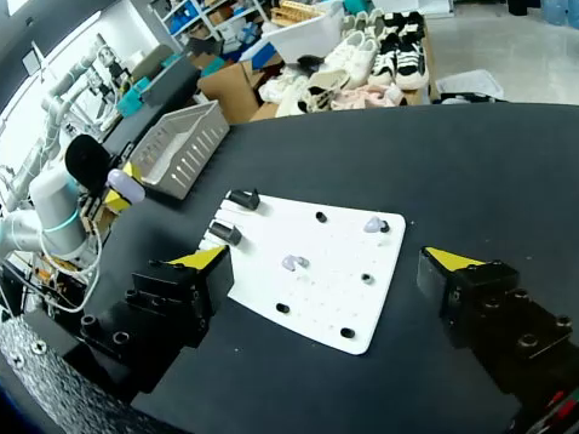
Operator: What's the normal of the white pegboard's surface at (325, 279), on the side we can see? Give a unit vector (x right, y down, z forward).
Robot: [-0.49, -0.47, -0.73]
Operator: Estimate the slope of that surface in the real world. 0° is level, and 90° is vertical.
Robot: 0°
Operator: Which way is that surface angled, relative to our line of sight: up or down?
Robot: up
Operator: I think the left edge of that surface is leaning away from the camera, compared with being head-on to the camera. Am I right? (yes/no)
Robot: yes
